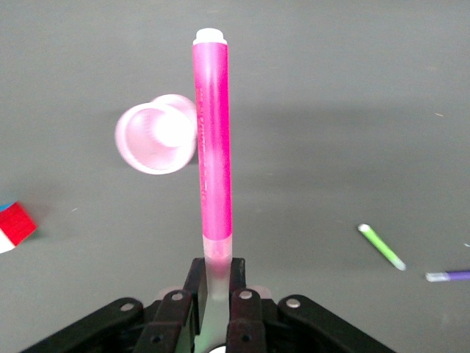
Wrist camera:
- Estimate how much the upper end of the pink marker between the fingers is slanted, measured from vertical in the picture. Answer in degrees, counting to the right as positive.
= -3
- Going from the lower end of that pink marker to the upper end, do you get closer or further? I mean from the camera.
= closer
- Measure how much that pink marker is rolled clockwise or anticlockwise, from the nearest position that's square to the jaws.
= 0 degrees
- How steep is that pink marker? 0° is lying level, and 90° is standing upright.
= 6 degrees
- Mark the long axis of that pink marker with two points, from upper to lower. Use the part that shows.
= (209, 28) and (220, 271)
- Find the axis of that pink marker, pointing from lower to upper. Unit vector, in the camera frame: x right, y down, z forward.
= (-0.02, -0.95, -0.31)
